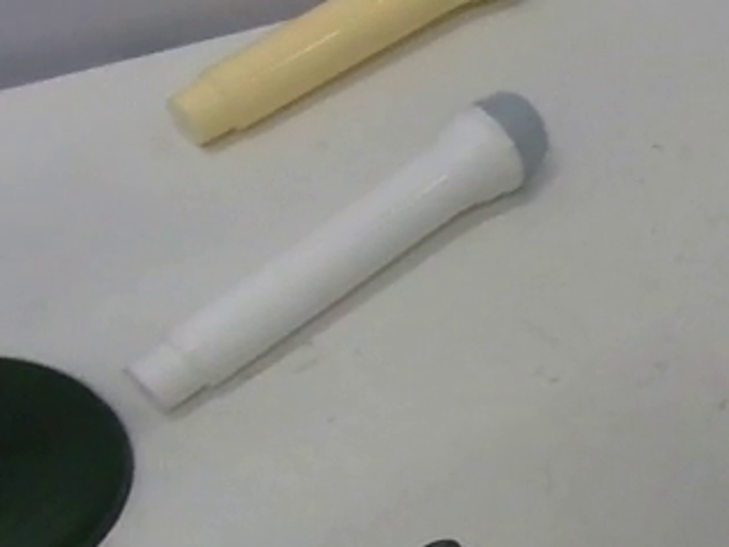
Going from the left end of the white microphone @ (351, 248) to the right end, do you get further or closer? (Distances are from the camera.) Further
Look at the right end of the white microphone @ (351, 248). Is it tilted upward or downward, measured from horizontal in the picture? Upward
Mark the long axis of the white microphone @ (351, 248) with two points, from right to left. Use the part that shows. (537, 112) and (150, 397)
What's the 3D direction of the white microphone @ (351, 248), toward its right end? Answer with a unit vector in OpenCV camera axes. x=0.75, y=-0.61, z=0.25
